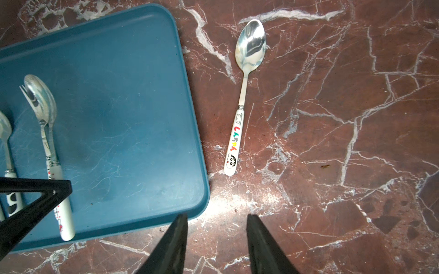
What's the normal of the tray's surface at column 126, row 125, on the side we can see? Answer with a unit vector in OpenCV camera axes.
[-0.04, 0.04, -1.00]

